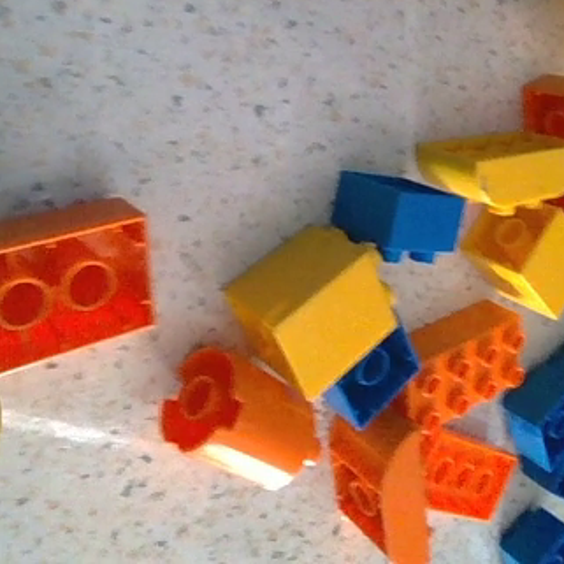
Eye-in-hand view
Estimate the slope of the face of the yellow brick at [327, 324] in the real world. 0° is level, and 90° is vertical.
1°
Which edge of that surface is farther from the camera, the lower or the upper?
the lower edge
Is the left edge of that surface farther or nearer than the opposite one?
nearer
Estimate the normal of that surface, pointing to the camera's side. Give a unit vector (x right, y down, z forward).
[0.52, 0.33, -0.78]
